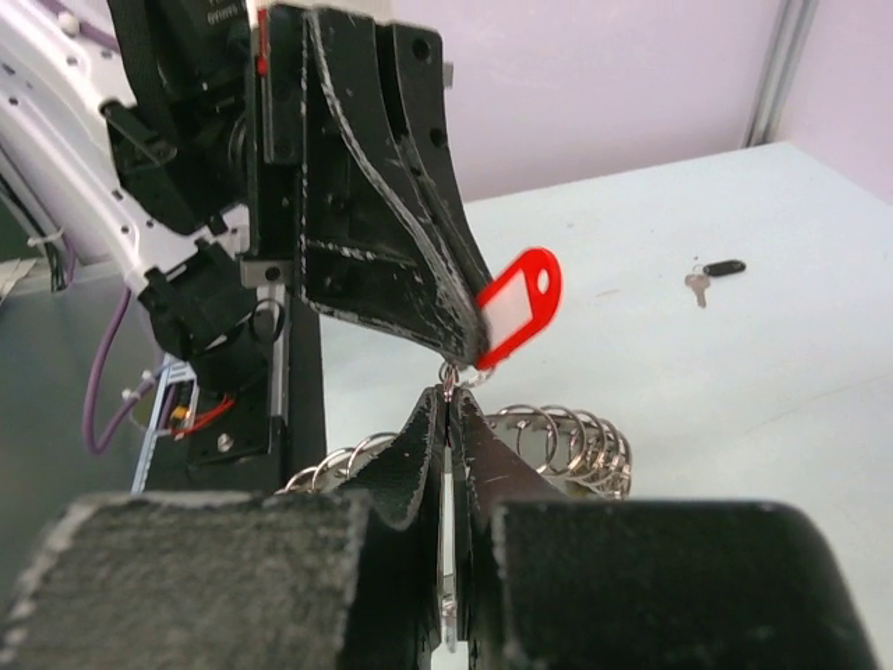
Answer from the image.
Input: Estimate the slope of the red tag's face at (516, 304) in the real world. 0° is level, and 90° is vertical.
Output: 66°
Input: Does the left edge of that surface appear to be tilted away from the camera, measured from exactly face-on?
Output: Yes
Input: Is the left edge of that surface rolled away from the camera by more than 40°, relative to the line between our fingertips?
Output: Yes
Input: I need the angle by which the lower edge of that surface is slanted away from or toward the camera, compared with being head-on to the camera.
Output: Away from the camera by 1°
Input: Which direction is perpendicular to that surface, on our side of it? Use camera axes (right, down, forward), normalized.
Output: (-0.86, 0.05, -0.52)
